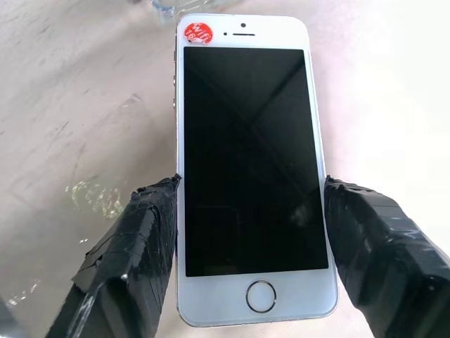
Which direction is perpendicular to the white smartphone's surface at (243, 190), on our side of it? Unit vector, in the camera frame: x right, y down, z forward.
[0.05, -0.26, -0.96]
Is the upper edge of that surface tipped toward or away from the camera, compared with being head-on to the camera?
Away.
